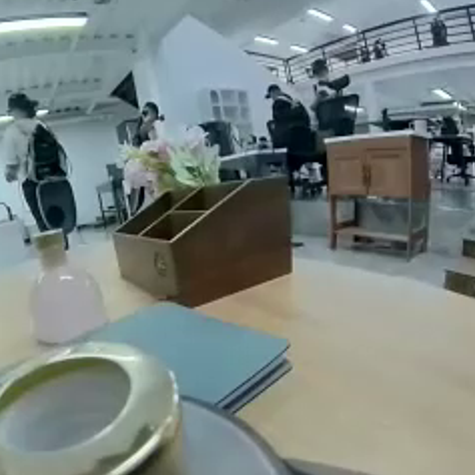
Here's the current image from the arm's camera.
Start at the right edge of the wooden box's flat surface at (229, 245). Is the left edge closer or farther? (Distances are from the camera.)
closer
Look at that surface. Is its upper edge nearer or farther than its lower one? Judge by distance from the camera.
nearer
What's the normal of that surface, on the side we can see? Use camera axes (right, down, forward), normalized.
x=0.64, y=0.09, z=-0.76
